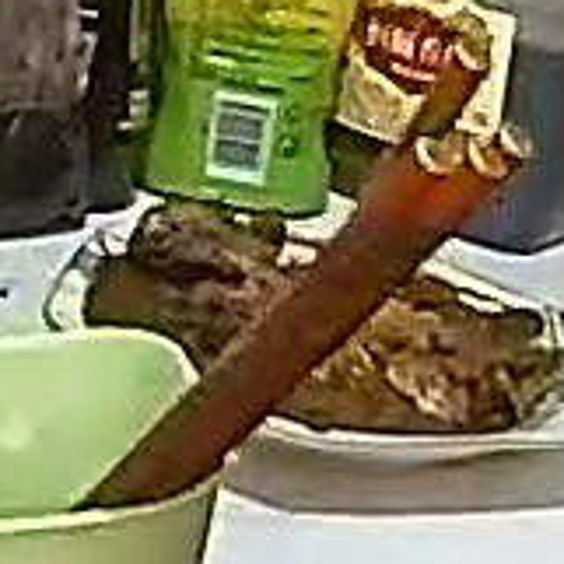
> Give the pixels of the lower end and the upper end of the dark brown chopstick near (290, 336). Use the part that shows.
(104, 525) and (472, 143)
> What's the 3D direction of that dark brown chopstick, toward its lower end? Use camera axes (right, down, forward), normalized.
(-0.57, 0.60, 0.56)
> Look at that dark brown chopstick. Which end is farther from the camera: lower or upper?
lower
